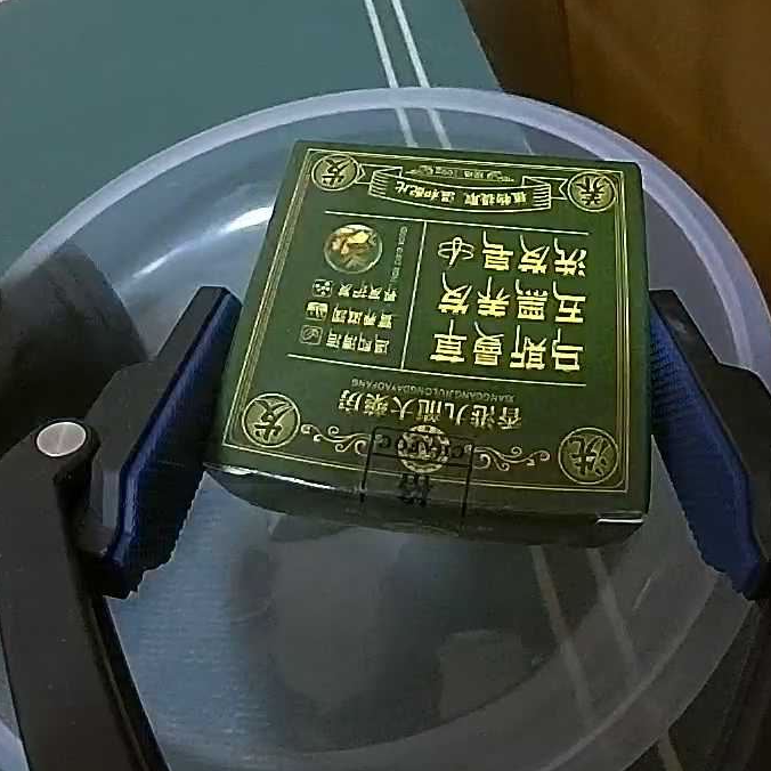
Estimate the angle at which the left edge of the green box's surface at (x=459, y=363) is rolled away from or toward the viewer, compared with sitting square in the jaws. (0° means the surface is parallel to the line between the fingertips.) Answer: 2° away
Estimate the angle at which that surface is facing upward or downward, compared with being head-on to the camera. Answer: 21° up
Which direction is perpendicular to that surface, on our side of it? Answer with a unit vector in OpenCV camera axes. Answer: x=-0.08, y=-0.34, z=-0.94
